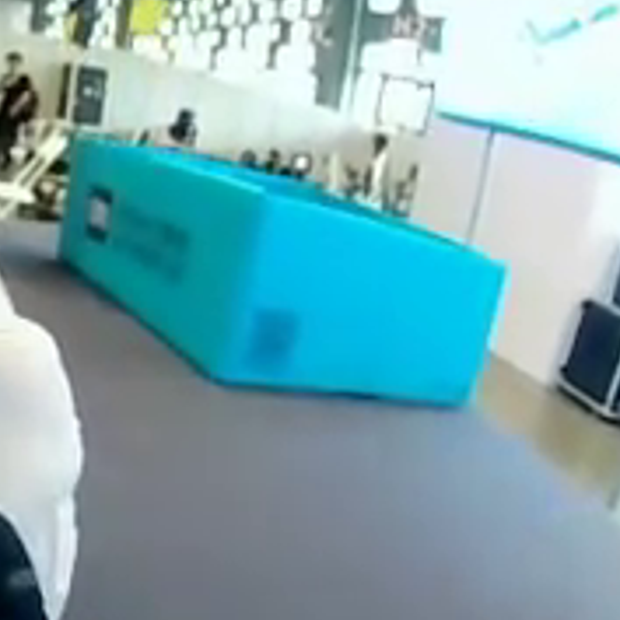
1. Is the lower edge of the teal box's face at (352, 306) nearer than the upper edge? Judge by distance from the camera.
No
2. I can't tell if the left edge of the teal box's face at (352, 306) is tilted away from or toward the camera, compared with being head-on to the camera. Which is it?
Toward
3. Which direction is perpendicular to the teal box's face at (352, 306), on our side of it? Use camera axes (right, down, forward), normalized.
[0.59, 0.32, -0.74]
